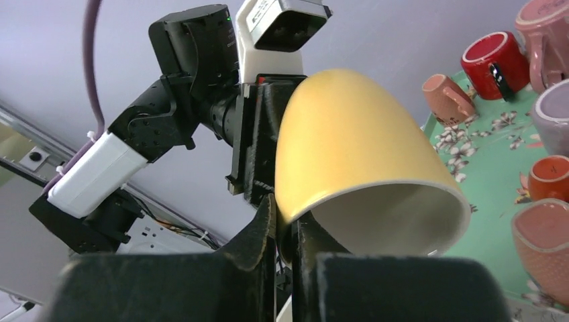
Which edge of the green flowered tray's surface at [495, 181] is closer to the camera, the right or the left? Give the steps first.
Normal (right, down, forward): [-0.71, -0.59, -0.38]
Result: Right
